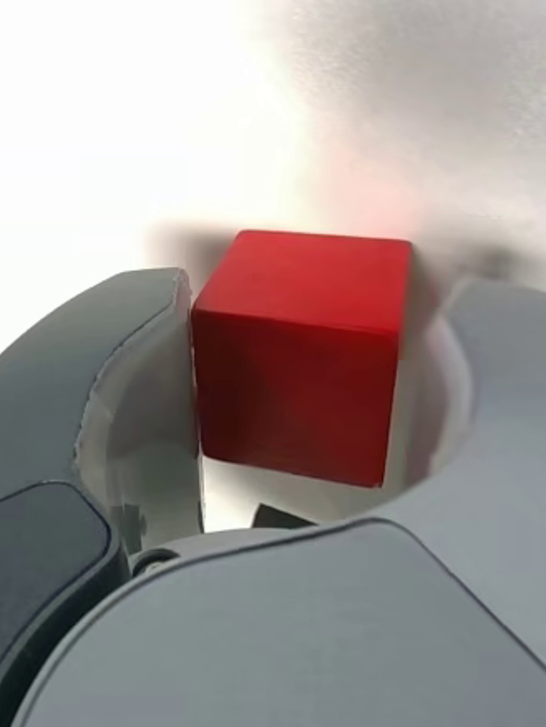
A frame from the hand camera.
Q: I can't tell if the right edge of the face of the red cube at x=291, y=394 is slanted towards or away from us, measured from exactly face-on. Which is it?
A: Towards
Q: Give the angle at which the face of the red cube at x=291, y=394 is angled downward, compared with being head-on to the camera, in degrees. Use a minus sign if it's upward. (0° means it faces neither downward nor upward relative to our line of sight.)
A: 32
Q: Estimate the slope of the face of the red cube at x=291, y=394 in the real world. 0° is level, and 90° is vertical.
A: 5°
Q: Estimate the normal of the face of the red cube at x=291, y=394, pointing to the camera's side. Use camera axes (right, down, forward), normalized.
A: x=-0.16, y=0.49, z=-0.86
